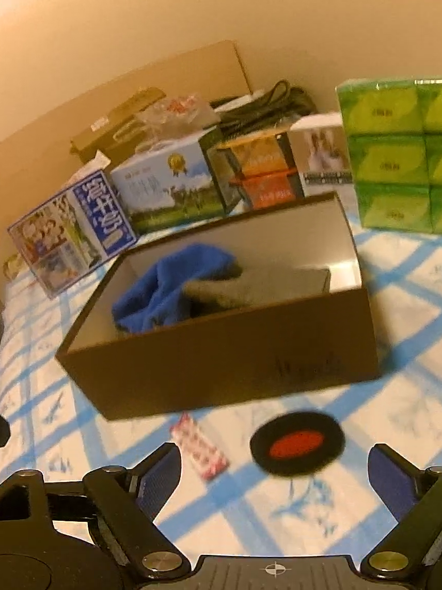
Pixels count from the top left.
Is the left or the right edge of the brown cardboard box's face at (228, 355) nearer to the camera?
right

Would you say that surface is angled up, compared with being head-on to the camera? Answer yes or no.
no

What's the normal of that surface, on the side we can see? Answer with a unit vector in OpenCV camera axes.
(-0.14, 0.56, -0.81)

